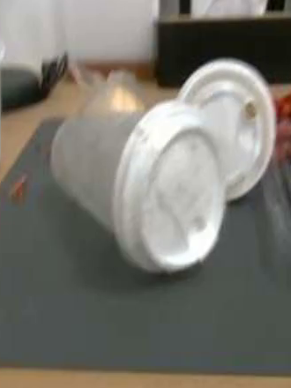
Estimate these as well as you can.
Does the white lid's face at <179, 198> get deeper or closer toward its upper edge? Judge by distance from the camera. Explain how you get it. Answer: Normal (right, down, forward): [0.55, 0.22, -0.81]
Result: closer
